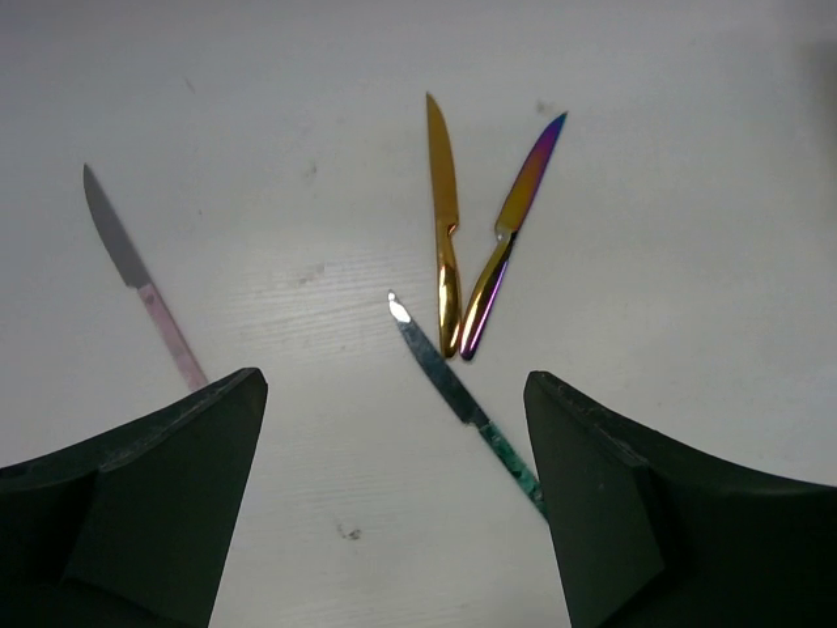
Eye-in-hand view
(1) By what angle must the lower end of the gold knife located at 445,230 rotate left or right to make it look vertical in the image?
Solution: turn it 3 degrees left
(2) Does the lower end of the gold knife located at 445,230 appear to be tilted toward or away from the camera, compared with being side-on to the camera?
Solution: toward the camera
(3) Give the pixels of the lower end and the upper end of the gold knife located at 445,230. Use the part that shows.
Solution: 452,357 and 437,92
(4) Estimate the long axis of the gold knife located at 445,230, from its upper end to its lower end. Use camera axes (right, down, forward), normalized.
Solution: [0.04, 0.97, -0.23]
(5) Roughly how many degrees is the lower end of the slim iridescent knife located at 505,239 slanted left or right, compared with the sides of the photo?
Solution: 22 degrees left
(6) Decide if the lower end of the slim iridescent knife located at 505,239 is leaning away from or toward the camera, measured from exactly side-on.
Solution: toward the camera
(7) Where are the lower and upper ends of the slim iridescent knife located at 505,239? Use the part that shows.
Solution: 458,357 and 556,110
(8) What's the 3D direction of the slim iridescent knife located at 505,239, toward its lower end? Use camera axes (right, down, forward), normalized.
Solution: [-0.38, 0.90, -0.21]
